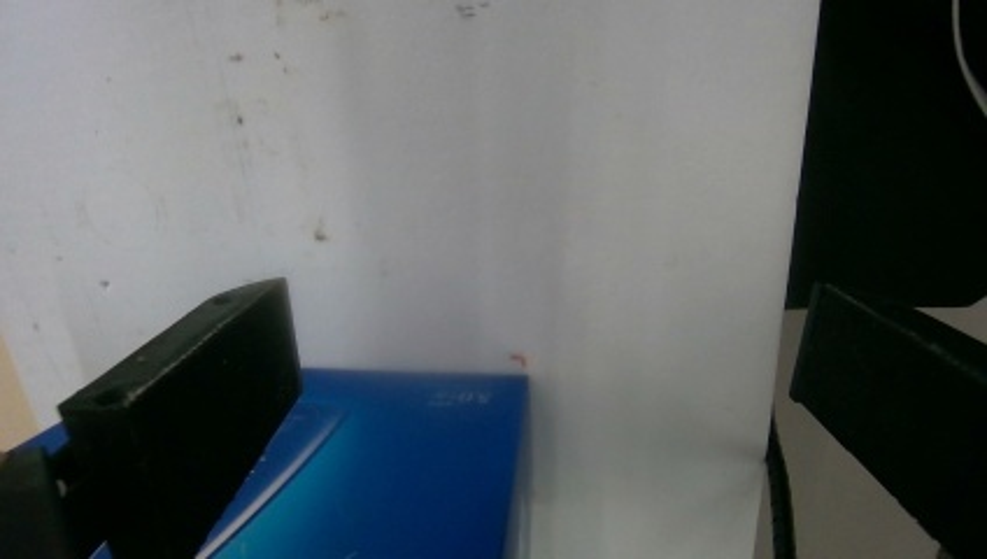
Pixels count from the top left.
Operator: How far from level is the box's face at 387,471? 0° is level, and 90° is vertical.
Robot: 89°.
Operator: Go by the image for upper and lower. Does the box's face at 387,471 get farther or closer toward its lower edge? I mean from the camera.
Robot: Closer.
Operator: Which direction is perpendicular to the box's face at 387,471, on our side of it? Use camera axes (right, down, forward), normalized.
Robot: (-0.04, -0.95, -0.31)
